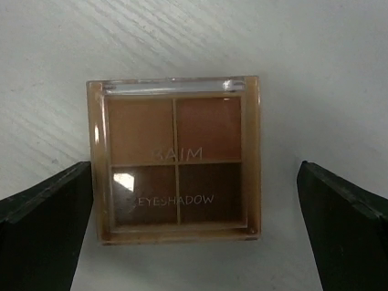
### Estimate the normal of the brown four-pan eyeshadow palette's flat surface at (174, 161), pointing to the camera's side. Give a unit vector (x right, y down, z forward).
x=0.04, y=0.17, z=-0.98

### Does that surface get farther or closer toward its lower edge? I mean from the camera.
farther

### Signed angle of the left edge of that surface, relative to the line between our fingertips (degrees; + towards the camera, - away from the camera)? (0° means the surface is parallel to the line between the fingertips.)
3

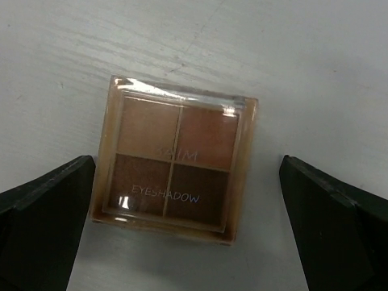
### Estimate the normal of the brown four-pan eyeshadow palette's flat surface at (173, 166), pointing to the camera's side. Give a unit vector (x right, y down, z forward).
x=0.02, y=0.06, z=-1.00

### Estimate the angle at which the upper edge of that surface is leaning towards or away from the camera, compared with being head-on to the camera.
7° towards the camera

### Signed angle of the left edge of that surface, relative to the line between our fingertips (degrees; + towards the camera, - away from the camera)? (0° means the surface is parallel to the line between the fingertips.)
1

